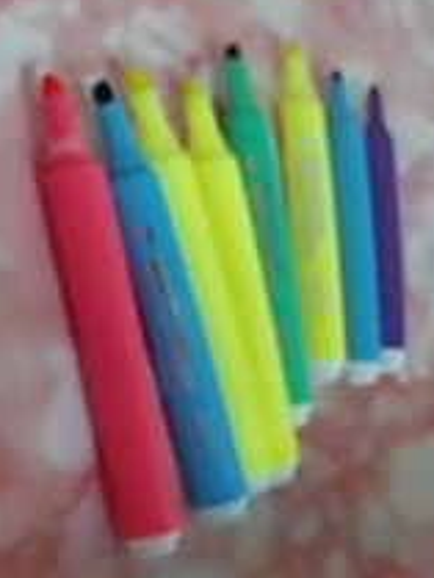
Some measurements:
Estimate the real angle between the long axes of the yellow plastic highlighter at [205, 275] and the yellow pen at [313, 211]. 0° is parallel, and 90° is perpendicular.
22 degrees.
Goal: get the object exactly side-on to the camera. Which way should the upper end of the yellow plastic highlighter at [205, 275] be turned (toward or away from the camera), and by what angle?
Turn it 5 degrees away from the camera.
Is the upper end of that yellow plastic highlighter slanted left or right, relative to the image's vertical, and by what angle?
17 degrees left.
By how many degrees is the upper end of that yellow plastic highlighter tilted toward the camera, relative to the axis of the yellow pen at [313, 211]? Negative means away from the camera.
19
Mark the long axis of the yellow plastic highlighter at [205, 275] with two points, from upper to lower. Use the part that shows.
[138, 68] and [264, 486]
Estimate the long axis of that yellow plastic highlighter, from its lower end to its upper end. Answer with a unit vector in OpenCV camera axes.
x=-0.27, y=-0.96, z=-0.09
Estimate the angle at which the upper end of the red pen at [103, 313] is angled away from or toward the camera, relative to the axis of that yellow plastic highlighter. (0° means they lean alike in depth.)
0 degrees.
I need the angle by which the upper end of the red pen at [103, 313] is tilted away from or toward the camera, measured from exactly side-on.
5 degrees toward.
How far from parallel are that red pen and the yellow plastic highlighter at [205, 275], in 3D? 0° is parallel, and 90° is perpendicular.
6 degrees.
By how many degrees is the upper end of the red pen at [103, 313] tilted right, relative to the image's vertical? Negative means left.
-12
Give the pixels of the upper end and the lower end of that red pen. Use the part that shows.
[50, 75] and [150, 556]
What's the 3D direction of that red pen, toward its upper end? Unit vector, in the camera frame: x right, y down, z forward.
x=-0.18, y=-0.98, z=-0.08
